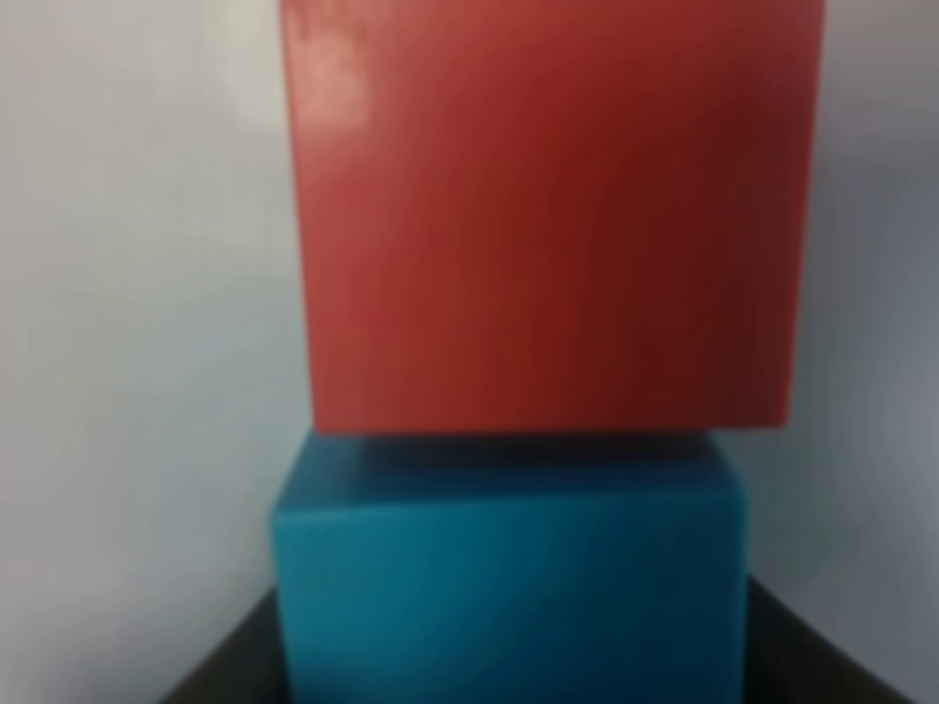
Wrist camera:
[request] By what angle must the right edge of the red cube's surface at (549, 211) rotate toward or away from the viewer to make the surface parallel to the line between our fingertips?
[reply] Turn it 1° toward the viewer.
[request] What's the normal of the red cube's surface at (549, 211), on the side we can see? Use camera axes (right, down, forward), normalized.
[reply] (0.04, 0.27, -0.96)
